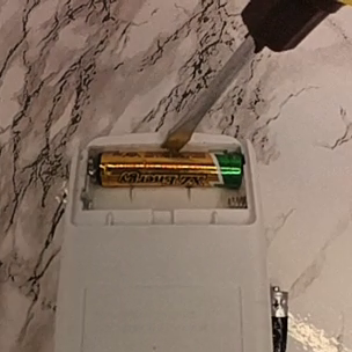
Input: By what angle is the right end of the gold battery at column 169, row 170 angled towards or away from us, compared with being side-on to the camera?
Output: 1° towards.
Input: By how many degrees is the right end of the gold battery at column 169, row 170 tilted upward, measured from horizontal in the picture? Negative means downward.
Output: -1
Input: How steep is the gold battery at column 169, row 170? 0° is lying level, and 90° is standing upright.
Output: 5°.
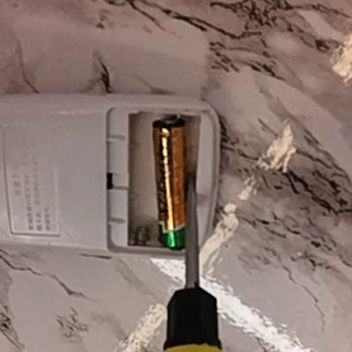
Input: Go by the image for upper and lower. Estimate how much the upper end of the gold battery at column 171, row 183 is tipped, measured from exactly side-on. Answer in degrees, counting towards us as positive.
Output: 19
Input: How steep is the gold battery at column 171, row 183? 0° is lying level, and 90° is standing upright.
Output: 7°.
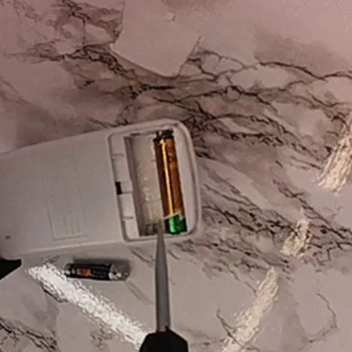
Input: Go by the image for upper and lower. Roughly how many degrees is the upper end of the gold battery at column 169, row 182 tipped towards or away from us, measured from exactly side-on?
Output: 2° towards.
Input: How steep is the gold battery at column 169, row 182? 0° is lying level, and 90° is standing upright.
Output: 8°.
